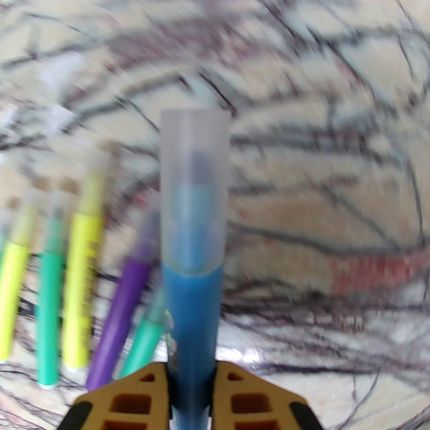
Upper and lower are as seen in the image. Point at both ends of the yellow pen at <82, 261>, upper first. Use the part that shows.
<101, 149> and <75, 372>
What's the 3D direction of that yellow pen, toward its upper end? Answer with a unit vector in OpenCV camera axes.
(0.14, -0.99, 0.08)
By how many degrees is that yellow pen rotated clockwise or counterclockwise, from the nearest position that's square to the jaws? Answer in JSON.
{"direction": "CW", "degrees": 11}
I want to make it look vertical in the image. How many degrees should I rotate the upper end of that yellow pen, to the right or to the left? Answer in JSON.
{"turn": "left", "degrees": 7}
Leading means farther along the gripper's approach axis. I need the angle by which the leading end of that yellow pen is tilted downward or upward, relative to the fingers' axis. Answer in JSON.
{"direction": "up", "degrees": 57}
